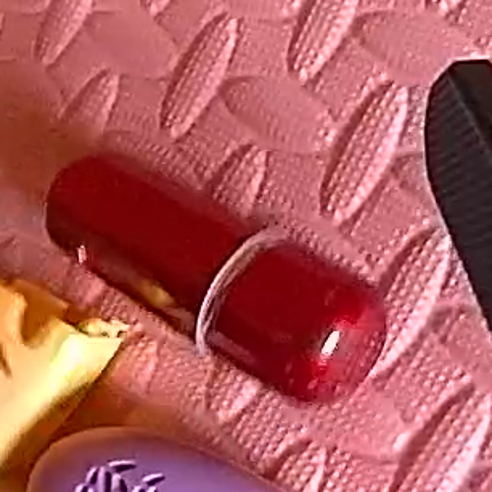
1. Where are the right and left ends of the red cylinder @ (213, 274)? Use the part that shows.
(368, 374) and (63, 167)
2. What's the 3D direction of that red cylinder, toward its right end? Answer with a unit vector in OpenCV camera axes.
x=0.71, y=0.47, z=-0.52
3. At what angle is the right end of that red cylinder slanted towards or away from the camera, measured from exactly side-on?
33 degrees towards
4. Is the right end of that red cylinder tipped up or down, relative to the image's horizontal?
down
